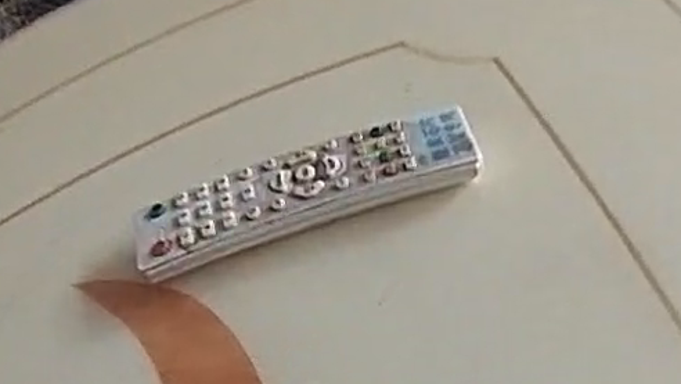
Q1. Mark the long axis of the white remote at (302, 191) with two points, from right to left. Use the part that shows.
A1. (475, 138) and (134, 259)

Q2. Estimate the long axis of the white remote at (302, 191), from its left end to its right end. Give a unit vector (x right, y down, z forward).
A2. (0.95, -0.32, 0.00)

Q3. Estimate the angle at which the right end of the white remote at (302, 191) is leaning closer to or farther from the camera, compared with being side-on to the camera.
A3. 2° closer

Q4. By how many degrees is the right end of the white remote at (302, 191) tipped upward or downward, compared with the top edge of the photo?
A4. 20° up

